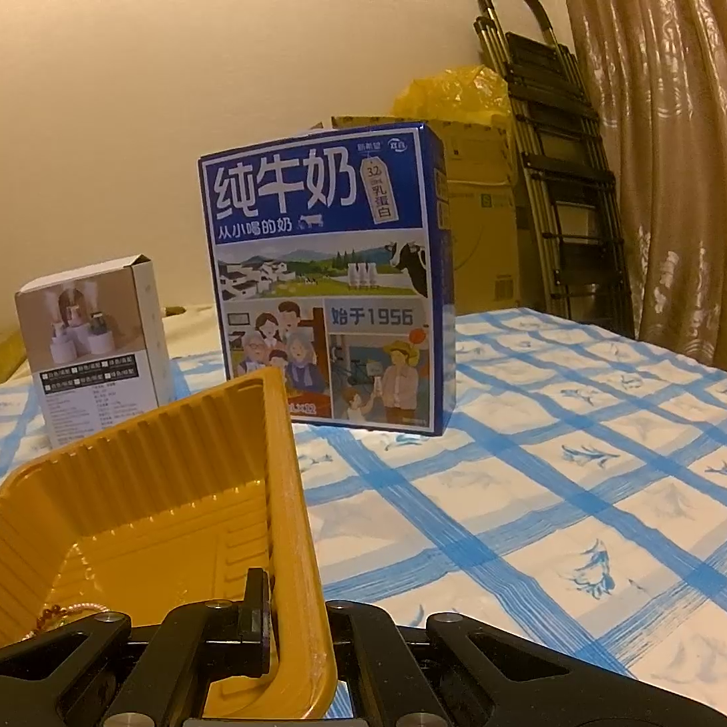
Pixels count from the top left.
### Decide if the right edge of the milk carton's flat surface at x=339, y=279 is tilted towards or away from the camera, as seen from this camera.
towards

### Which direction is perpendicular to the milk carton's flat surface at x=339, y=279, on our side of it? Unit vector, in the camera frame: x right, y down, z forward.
(-0.31, 0.25, -0.92)

